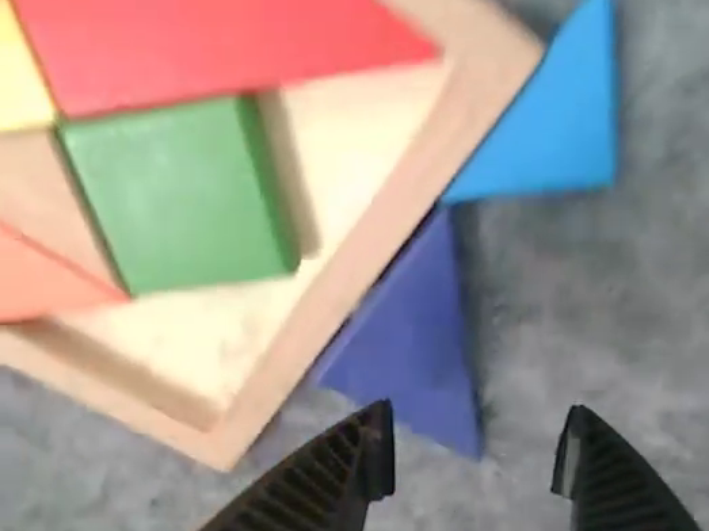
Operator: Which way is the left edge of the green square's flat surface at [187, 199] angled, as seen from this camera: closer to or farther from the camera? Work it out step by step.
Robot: Normal (right, down, forward): (-0.14, 0.41, -0.90)
Result: farther
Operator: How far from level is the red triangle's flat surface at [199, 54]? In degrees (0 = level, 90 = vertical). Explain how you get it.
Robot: Normal (right, down, forward): (-0.14, 0.37, -0.92)
Up: (-0.16, 0.40, -0.90)
Result: 2°
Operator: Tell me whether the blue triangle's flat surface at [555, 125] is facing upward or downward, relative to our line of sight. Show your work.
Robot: Normal (right, down, forward): (-0.19, 0.40, -0.90)
Result: down
